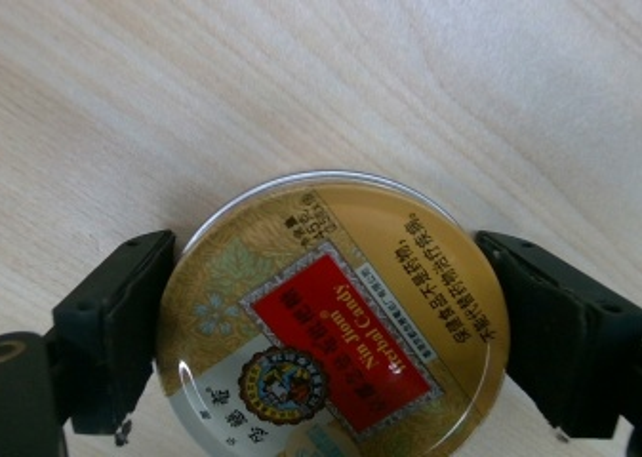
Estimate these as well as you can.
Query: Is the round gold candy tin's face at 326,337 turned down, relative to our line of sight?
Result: Yes.
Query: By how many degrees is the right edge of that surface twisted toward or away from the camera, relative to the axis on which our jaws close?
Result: 1 deg toward the camera.
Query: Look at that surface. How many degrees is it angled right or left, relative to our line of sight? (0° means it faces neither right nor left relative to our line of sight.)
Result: 5 deg right.
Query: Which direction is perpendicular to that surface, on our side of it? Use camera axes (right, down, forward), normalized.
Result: (0.07, 0.25, -0.97)
